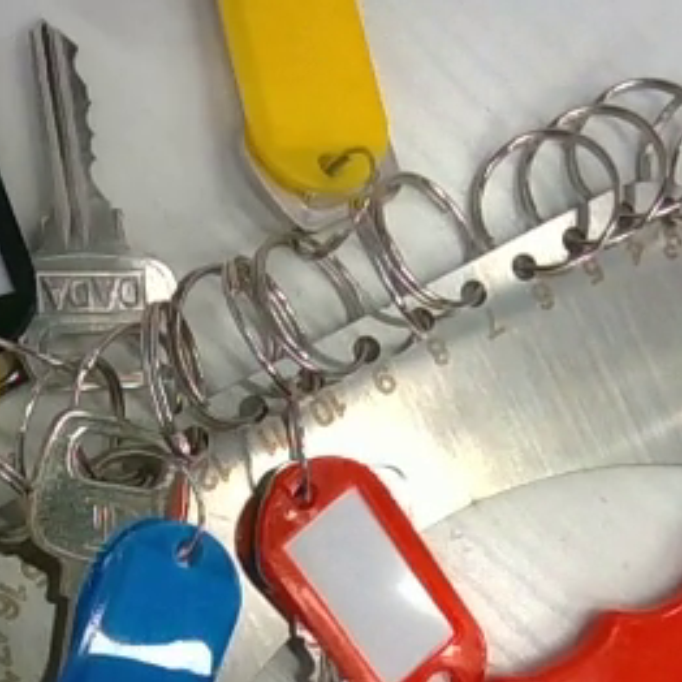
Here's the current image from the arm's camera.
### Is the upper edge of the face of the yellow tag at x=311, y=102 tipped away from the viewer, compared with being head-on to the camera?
yes

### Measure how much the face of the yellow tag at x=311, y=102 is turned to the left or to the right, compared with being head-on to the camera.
16° right

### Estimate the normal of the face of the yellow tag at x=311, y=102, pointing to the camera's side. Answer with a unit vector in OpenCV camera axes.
[0.27, -0.26, -0.93]

